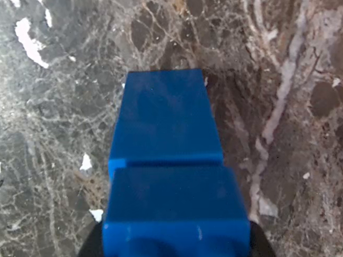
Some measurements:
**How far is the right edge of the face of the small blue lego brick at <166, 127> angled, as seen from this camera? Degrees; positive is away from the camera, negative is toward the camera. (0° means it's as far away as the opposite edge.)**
-4

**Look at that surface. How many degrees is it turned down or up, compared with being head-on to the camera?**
59 degrees up

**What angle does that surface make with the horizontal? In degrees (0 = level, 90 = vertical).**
89 degrees

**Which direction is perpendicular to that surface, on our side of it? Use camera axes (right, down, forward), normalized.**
x=-0.03, y=-0.86, z=-0.51

